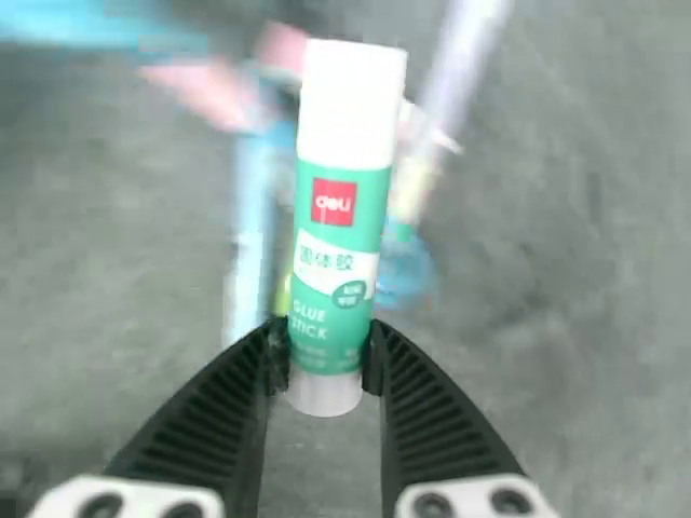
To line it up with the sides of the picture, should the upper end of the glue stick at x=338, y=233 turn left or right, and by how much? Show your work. Ends: upper x=357, y=42; lower x=320, y=416
Result: turn it left by 6°
